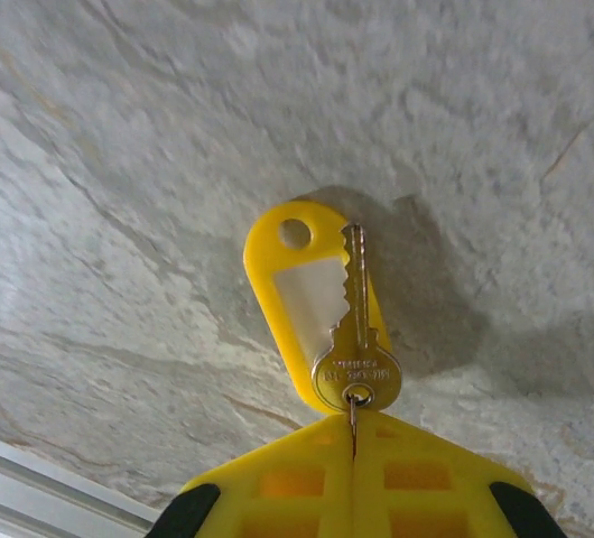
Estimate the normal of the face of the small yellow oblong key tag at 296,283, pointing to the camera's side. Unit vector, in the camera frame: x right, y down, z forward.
(-0.20, 0.40, -0.89)
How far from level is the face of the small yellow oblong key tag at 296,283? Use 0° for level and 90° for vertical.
7 deg
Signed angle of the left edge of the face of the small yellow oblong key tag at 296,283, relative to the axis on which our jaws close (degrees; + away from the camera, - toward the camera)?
5
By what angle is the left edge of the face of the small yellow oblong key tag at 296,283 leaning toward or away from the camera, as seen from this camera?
13 deg away
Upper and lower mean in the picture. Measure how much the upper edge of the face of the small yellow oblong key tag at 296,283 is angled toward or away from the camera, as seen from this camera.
26 deg toward
